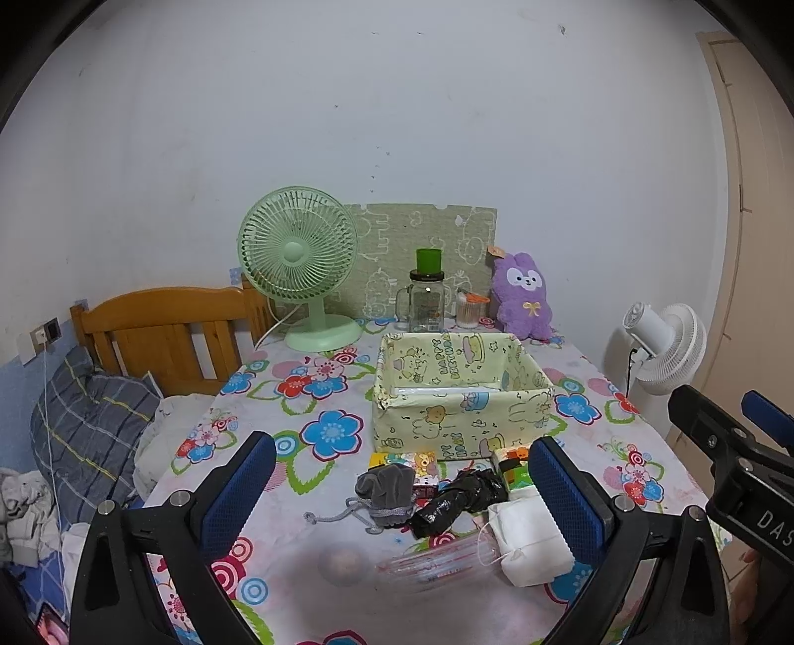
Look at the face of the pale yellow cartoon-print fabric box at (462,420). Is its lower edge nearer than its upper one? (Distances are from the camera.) no
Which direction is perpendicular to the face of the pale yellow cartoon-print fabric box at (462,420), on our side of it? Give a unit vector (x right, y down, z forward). (0.03, 0.37, -0.93)
